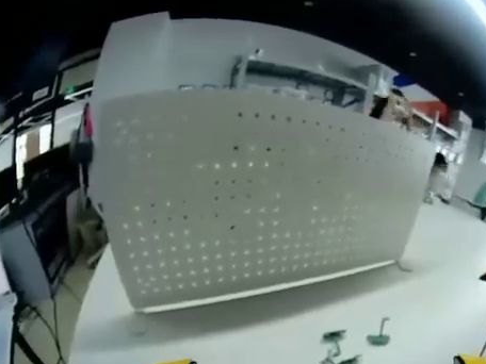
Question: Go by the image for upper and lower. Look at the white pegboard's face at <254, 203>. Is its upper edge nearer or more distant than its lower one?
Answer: Nearer.

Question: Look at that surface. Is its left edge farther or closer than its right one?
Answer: Closer.

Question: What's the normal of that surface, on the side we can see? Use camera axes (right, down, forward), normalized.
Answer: x=0.21, y=0.24, z=-0.95

